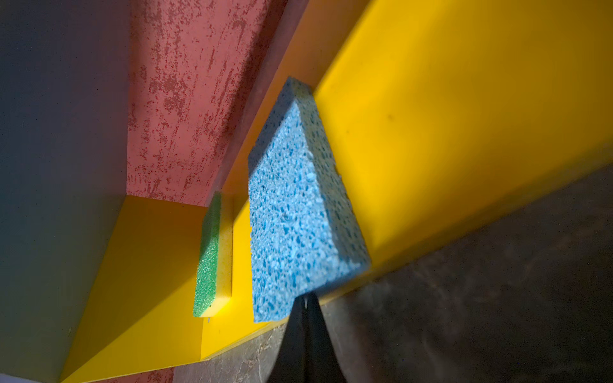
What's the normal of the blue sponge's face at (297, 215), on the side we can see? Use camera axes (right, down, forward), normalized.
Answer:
x=-0.81, y=-0.19, z=-0.55
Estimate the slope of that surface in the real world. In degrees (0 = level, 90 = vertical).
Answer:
1 degree.
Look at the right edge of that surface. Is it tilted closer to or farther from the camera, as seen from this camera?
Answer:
Closer.
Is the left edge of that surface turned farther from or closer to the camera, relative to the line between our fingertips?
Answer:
Farther.
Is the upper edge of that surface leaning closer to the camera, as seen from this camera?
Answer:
No.
